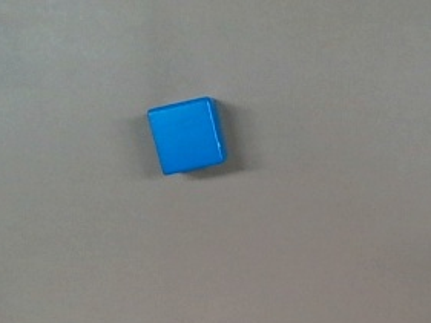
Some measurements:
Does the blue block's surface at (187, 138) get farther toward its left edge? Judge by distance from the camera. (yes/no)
Yes
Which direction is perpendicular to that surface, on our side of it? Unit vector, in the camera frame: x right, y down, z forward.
x=-0.13, y=0.05, z=-0.99
